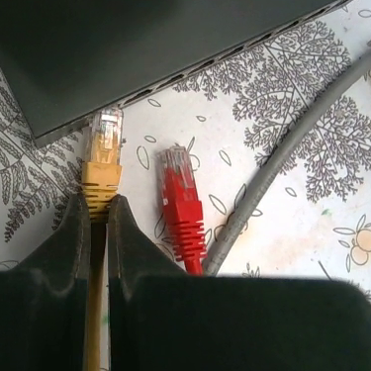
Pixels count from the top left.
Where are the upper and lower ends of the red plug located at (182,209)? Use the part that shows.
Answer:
(172,146) and (193,275)
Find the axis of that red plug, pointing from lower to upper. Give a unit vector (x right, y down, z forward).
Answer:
[-0.15, -0.97, 0.17]
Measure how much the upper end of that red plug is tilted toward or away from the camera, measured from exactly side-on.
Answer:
away by 7°
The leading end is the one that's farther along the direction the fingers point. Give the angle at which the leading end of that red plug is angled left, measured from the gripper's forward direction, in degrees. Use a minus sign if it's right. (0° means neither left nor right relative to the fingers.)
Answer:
7
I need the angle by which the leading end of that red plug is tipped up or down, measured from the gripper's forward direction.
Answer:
up by 24°
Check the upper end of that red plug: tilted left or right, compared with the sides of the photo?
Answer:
left
